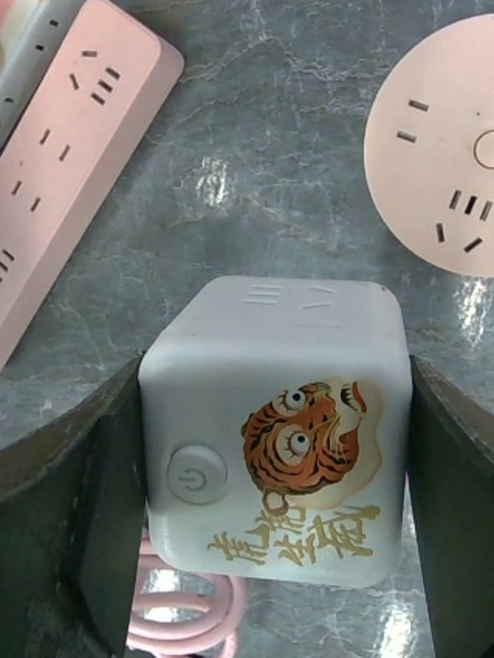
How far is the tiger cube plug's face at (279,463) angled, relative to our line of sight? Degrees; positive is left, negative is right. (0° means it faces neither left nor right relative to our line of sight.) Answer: 6
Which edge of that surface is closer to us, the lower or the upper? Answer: Upper.
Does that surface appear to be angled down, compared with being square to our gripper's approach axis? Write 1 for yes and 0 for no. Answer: 0
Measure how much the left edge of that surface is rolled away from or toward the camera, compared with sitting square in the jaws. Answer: 5° away.
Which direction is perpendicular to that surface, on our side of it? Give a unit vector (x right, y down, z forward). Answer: x=-0.14, y=0.28, z=-0.95
